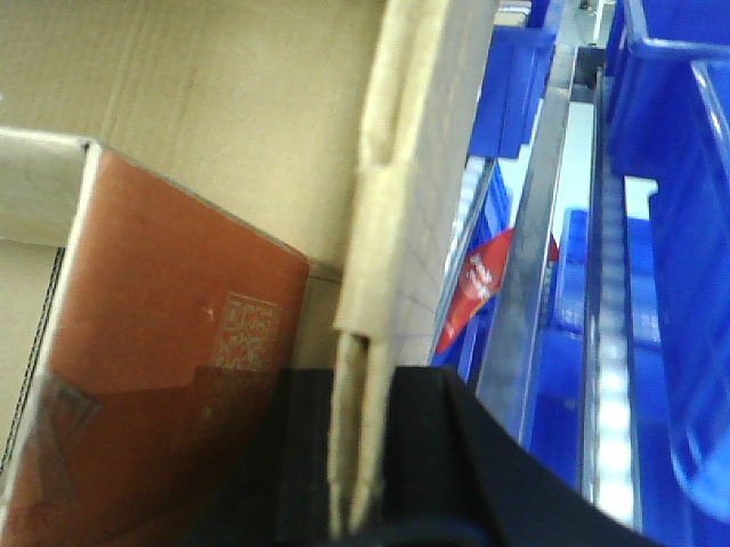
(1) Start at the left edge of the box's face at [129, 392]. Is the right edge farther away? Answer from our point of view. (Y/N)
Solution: Y
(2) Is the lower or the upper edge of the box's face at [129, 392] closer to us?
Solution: Upper.
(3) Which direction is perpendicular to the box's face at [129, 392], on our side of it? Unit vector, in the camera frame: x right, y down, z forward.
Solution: (0.93, 0.19, -0.30)
